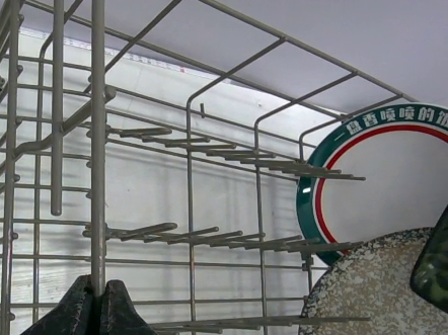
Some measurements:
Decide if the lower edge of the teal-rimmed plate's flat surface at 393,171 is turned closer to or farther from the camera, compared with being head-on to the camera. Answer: closer to the camera
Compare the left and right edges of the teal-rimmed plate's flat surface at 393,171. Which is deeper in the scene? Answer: the left edge
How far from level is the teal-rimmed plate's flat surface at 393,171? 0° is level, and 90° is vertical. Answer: 73 deg
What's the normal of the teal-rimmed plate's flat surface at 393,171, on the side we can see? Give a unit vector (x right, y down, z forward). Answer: (-0.48, -0.23, -0.85)
